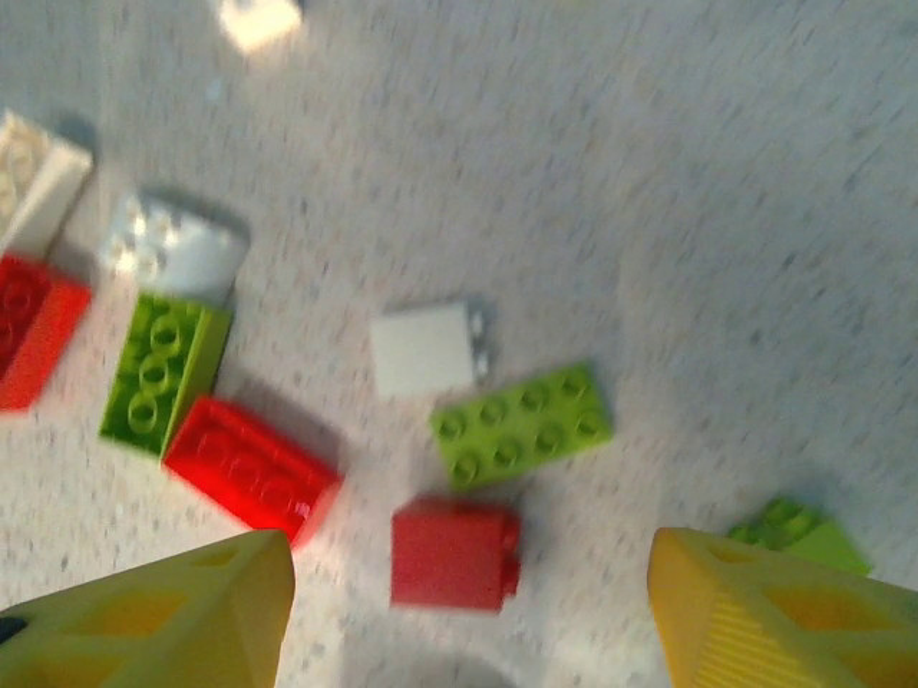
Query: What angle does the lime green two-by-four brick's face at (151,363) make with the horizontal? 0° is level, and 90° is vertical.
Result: 2 degrees
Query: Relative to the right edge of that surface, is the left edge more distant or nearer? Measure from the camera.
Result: More distant
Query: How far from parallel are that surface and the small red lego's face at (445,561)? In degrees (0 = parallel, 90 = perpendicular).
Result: 3 degrees
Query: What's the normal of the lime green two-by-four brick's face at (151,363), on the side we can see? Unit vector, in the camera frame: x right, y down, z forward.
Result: x=-0.14, y=-0.08, z=-0.99
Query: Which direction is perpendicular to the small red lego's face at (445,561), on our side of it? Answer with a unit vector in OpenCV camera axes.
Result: x=-0.19, y=-0.10, z=-0.98
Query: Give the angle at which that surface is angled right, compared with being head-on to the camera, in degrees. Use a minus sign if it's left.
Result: -13
